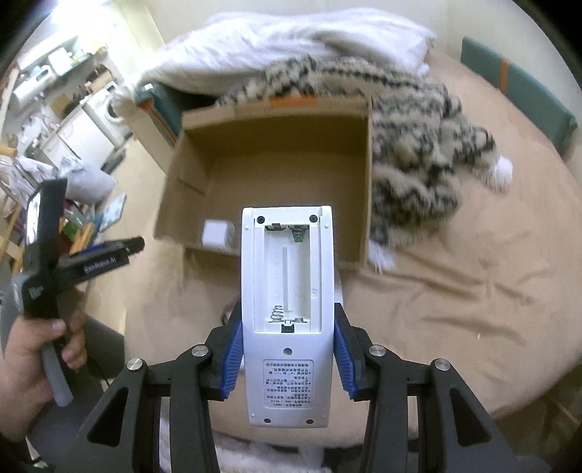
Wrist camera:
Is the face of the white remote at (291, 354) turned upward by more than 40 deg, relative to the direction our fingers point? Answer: No
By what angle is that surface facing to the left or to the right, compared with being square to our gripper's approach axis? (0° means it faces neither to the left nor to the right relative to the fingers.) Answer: To the left by 3 deg
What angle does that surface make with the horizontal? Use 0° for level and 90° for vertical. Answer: 19 deg
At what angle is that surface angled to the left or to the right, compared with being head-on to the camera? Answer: To the left by 2 deg
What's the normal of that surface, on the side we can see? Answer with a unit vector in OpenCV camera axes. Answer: (-0.04, -0.21, -0.98)
